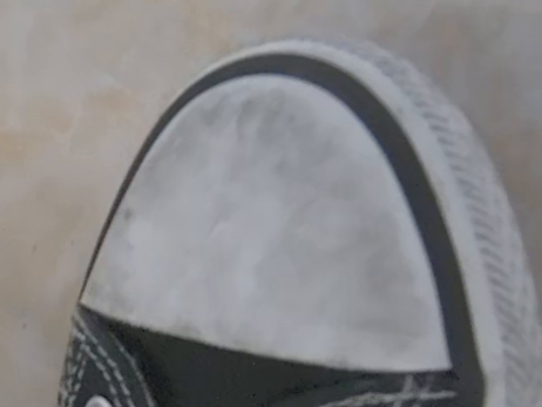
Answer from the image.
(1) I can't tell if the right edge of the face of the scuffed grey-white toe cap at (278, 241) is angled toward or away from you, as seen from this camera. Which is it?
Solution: Toward.
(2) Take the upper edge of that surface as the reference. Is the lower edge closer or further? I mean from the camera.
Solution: Closer.
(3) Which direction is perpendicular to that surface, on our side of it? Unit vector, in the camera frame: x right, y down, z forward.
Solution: (-0.35, -0.29, -0.89)
